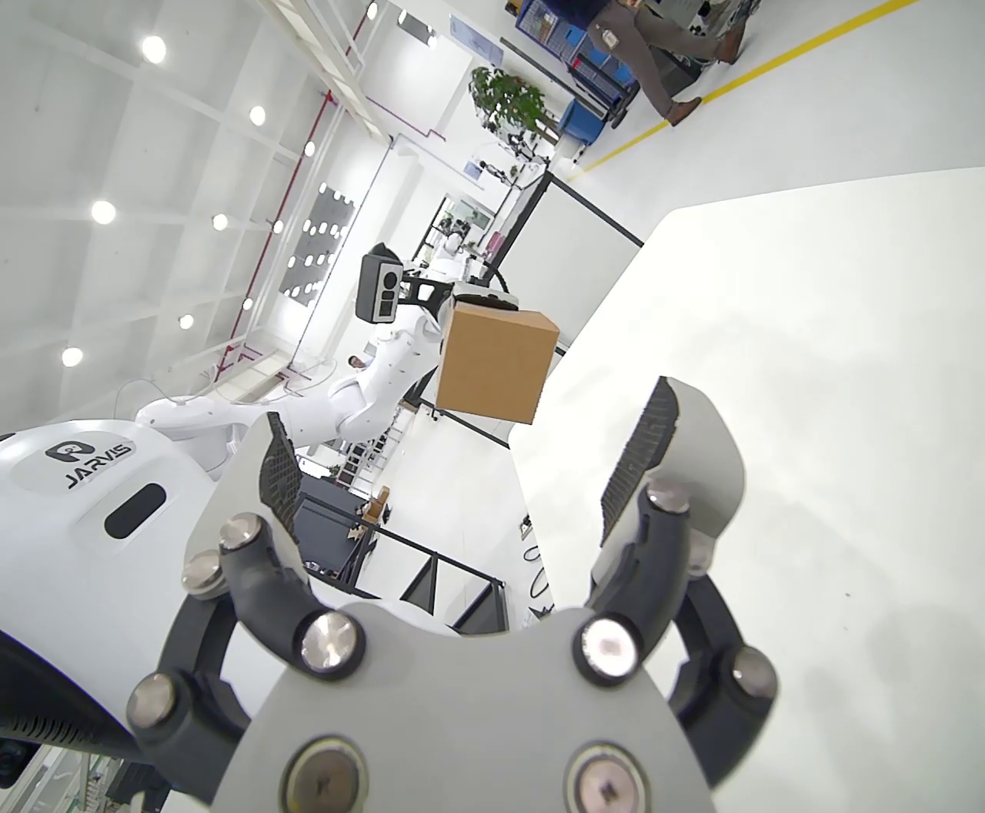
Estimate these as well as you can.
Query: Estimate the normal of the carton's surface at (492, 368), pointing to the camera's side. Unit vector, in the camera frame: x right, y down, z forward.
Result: x=0.07, y=0.42, z=-0.90
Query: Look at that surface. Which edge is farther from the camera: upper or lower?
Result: the lower edge
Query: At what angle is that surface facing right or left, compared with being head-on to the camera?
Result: right by 4 deg
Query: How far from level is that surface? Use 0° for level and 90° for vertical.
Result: 90 deg
